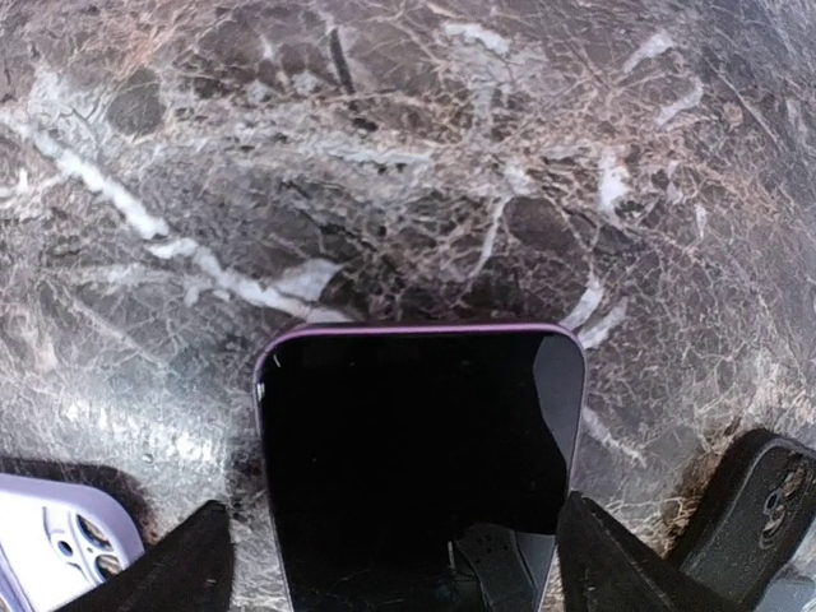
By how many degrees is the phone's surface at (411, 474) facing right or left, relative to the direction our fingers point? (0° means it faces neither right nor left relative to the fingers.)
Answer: 4 degrees right
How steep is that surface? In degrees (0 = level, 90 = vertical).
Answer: 1 degree
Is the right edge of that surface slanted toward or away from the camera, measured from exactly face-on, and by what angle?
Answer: 6 degrees away
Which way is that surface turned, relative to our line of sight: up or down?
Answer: Down
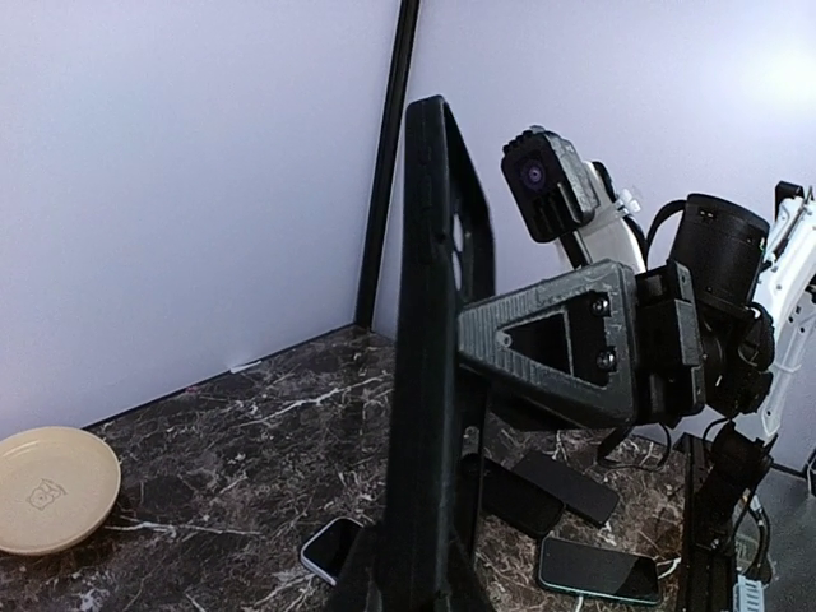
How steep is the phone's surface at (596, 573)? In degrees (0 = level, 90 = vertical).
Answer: 2 degrees
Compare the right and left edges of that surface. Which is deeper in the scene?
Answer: Right
